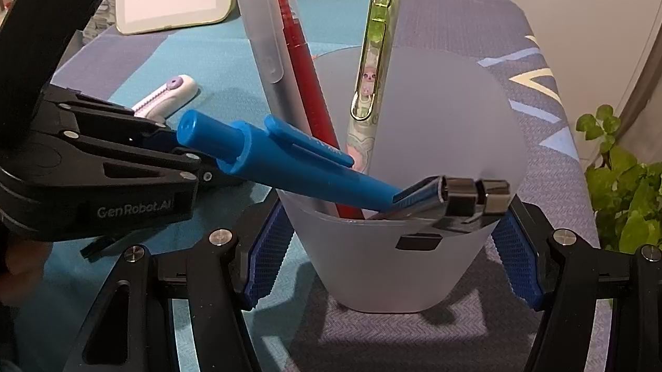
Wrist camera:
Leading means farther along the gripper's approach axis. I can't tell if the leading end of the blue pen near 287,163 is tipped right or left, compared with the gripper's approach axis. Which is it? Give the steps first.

Ends: right 397,199; left 180,119
Axis, left to right (right, down, forward): [0.67, 0.20, 0.71]
Fingers: [0.17, -0.53, 0.83]
Result: Right

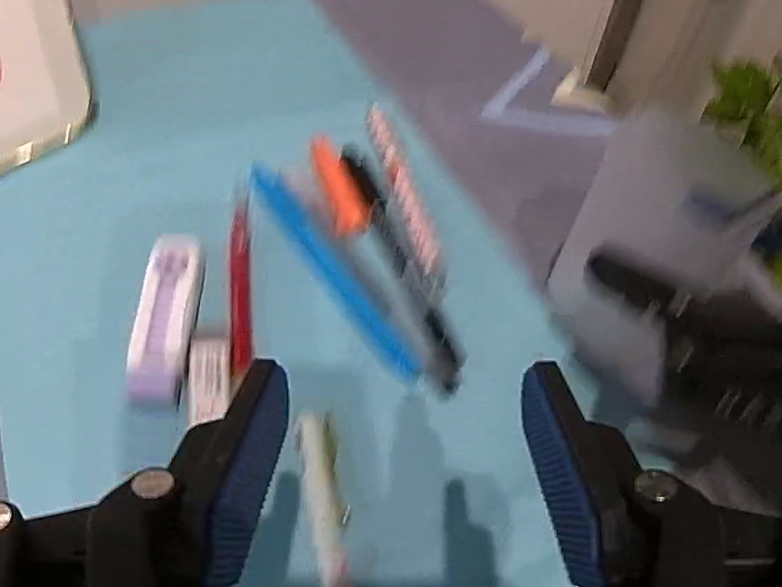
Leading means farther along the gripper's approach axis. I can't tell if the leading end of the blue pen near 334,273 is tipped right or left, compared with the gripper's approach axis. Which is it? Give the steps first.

Ends: upper 255,166; lower 416,379
Axis, lower to upper (right, down, forward): [-0.57, -0.70, 0.43]
Fingers: [0.02, -0.37, 0.93]
Result: Left

